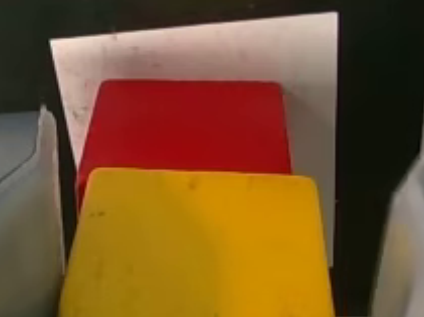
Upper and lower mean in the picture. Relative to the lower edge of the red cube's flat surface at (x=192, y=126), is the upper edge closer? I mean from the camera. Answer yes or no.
No

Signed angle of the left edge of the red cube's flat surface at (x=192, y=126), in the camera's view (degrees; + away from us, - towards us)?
-1

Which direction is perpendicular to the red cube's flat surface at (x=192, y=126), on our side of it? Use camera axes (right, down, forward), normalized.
[0.02, -0.81, -0.59]

